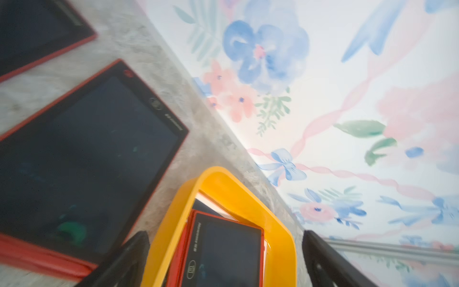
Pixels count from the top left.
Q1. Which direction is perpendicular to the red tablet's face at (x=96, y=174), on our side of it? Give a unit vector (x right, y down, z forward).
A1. (0.77, -0.23, -0.59)

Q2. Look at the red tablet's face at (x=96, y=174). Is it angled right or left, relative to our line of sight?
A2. Right

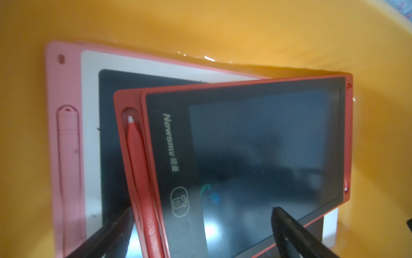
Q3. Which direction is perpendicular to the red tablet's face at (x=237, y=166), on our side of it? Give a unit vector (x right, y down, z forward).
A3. (0.39, 0.00, -0.92)

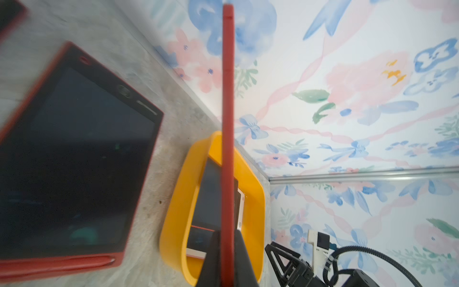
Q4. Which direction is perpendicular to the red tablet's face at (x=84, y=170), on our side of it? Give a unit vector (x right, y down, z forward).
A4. (0.88, -0.15, -0.46)

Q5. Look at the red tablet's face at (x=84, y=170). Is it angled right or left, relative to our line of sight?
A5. Right

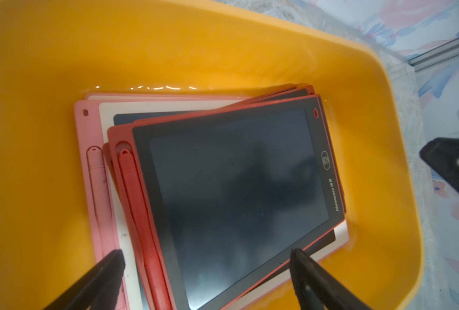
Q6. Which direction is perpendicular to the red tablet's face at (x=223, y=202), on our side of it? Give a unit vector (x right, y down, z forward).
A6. (0.51, -0.12, -0.85)

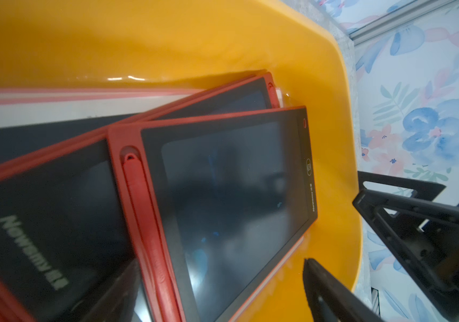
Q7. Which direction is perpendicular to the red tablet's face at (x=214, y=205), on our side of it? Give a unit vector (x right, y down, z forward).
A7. (0.67, -0.02, -0.74)

